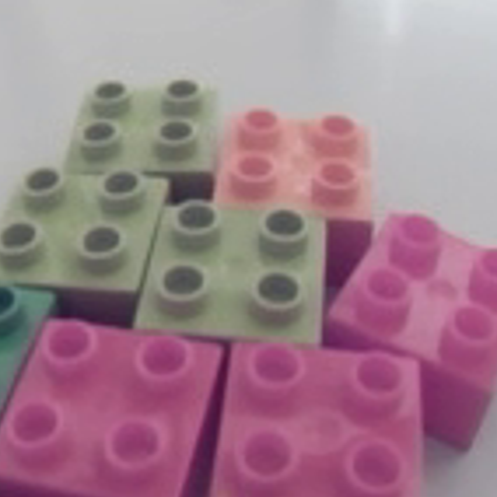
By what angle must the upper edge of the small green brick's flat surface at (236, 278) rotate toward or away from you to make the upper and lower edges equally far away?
Turn it toward me by 44°

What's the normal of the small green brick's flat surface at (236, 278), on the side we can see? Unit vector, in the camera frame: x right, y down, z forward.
(0.02, -0.72, -0.69)

